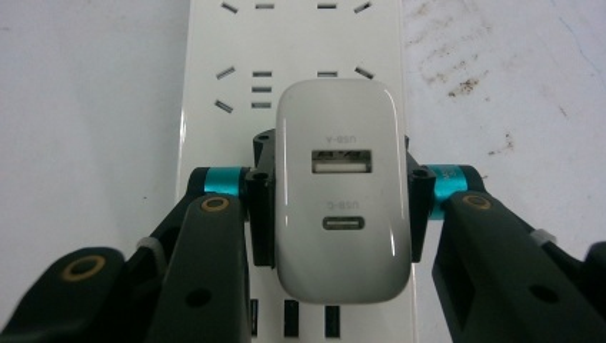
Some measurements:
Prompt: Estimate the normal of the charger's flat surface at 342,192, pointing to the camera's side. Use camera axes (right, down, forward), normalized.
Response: (-0.05, -0.19, -0.98)

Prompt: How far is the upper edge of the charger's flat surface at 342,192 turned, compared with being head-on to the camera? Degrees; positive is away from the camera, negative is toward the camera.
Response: 7

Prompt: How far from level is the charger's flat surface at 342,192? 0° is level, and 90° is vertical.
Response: 3°

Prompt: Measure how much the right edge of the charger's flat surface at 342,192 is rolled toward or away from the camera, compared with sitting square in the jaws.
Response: 3° toward the camera

